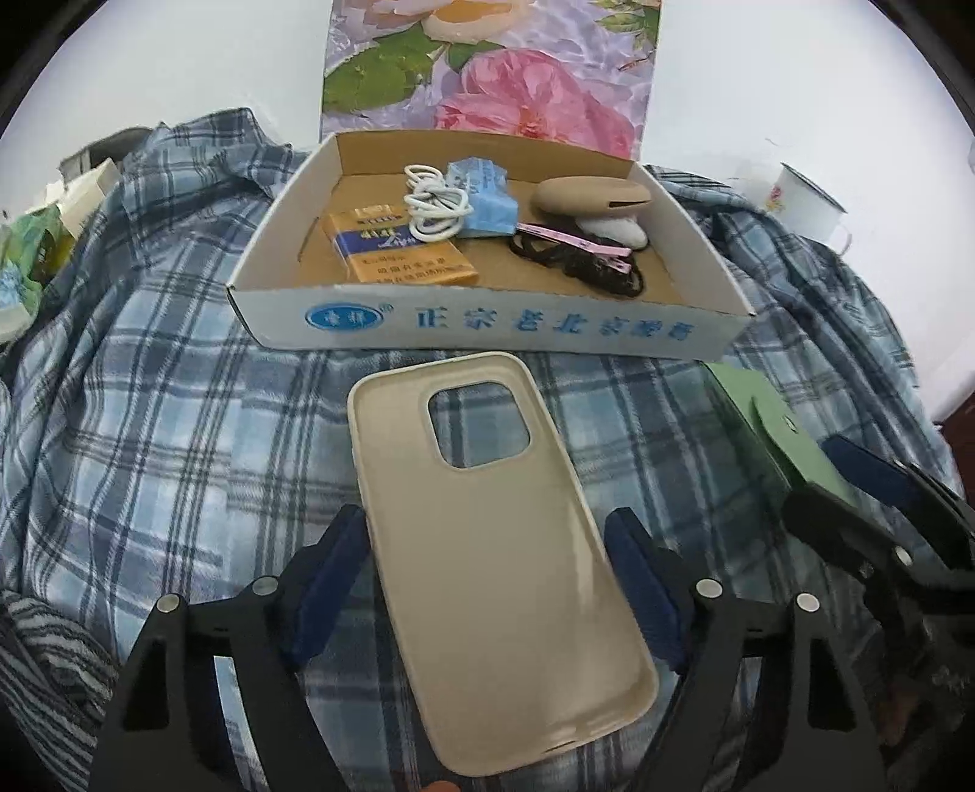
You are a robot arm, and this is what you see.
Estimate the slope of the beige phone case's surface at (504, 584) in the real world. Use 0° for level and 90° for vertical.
1°
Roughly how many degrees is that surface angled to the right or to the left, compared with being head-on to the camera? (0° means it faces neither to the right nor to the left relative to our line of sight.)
9° right
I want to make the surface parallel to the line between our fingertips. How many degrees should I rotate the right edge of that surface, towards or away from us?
turn it 6° towards us
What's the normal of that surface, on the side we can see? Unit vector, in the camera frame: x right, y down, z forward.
[0.12, -0.59, -0.80]
